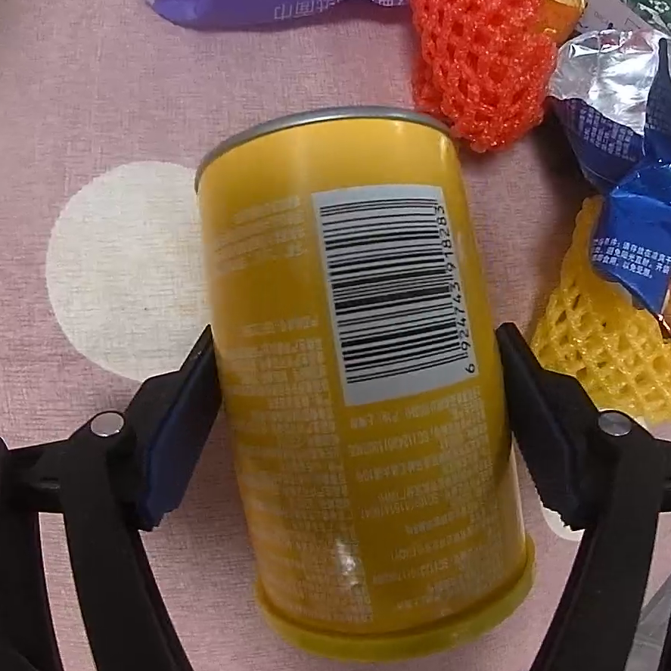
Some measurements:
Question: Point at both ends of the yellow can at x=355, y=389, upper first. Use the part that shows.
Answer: x=316, y=111 and x=402, y=658

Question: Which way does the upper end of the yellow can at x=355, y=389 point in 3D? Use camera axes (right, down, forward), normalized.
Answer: [-0.14, -0.99, 0.00]

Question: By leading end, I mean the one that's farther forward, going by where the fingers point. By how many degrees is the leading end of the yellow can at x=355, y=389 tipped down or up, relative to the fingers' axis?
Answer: 60° up

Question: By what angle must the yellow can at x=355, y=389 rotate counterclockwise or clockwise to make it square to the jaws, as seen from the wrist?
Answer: turn it 10° clockwise

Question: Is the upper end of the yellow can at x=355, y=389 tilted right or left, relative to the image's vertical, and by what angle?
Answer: 9° left

